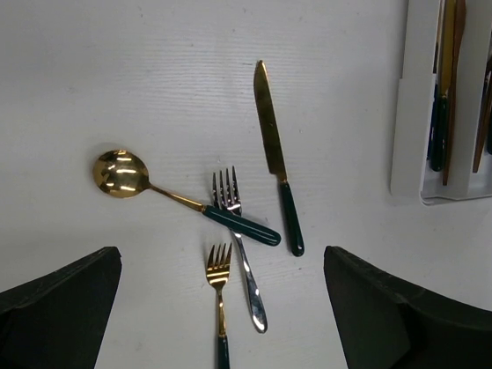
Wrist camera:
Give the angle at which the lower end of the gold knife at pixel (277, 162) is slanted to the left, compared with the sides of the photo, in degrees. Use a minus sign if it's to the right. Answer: -13
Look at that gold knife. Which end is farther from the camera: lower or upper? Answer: the lower end
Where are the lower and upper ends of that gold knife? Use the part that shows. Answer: (299, 255) and (253, 62)
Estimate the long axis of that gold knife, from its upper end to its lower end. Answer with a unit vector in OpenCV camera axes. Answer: [0.26, 0.95, 0.20]
